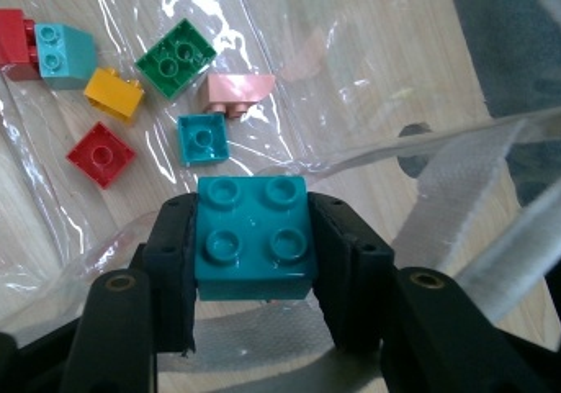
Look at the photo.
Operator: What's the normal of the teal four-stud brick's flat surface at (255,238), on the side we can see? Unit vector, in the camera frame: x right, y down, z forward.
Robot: [0.11, -0.50, -0.86]
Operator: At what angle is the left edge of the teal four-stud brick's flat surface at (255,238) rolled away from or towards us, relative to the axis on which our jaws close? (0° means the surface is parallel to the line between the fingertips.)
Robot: 2° away
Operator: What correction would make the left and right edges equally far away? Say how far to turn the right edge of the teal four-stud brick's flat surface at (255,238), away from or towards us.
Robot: turn it 3° towards us
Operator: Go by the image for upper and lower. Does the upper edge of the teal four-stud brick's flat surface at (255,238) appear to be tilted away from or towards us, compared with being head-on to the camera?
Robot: away
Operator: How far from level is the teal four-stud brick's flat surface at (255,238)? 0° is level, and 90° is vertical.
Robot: 35°
